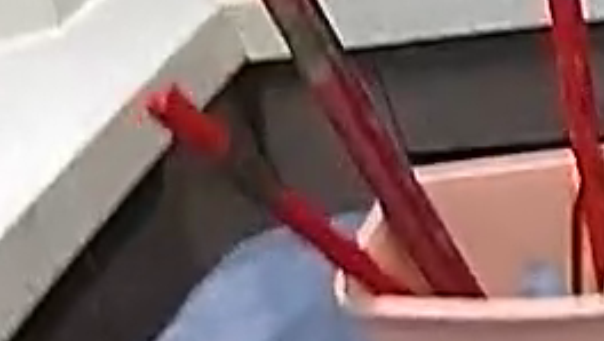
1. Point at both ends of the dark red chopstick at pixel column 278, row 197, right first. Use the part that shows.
column 405, row 303 and column 153, row 91
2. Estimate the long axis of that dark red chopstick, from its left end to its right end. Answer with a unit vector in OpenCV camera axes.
(0.65, 0.55, 0.52)
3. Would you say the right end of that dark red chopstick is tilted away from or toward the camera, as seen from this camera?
away
